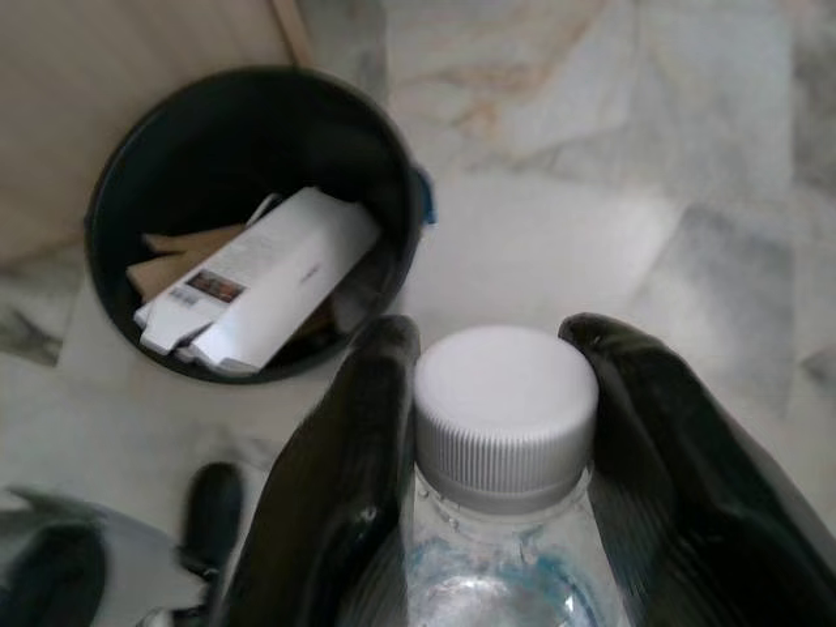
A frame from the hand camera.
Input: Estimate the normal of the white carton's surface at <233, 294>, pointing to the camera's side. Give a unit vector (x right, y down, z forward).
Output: x=0.35, y=-0.60, z=-0.72
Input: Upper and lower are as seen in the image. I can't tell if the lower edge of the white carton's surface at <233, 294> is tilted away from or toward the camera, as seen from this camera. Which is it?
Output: toward
